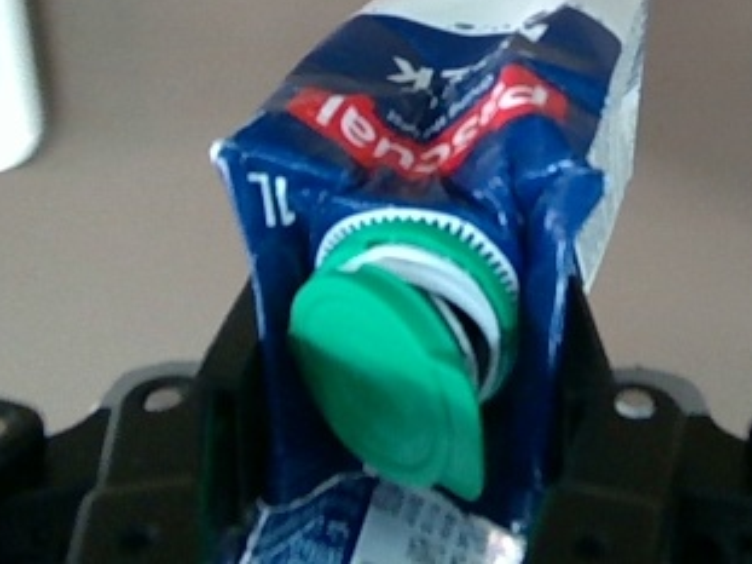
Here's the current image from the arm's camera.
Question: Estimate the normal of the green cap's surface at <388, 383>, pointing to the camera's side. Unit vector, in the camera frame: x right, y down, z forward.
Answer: x=-0.51, y=0.51, z=-0.69

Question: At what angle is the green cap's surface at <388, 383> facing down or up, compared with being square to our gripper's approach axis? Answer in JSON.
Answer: {"direction": "down", "degrees": 11}

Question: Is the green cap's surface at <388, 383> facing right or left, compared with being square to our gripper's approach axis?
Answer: left

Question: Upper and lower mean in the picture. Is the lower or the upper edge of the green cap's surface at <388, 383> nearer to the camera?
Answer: upper

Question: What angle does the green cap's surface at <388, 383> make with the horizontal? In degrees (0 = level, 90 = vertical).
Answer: 18 degrees

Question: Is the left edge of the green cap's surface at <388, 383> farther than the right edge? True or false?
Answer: true

